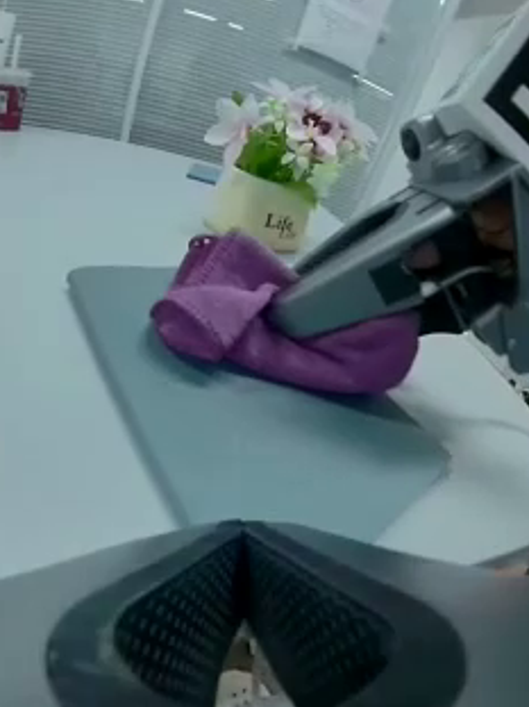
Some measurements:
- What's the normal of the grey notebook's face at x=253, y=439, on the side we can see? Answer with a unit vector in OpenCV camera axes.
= [0.34, -0.75, -0.56]
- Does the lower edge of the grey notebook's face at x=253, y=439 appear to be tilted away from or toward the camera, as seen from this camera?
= Toward the camera.
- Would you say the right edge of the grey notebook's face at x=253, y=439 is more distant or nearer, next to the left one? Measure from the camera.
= More distant.
